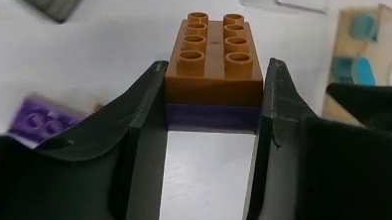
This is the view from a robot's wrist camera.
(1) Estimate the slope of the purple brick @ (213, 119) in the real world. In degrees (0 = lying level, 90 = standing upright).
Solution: 32°
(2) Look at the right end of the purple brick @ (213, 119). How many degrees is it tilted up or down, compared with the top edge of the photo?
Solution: 2° down
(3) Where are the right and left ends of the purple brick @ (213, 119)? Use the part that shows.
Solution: (260, 120) and (165, 117)
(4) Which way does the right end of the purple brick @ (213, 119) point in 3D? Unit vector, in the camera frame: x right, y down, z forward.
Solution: [1.00, 0.04, -0.03]
